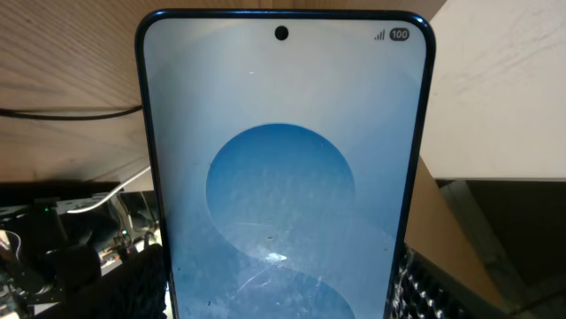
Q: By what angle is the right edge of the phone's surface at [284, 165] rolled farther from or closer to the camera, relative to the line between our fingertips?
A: closer by 1°
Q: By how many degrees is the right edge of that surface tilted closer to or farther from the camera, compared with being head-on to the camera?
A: closer by 1°
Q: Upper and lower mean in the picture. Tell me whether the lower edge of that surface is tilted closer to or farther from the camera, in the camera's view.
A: farther
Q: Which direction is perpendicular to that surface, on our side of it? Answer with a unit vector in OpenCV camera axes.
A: [-0.02, 0.29, -0.96]
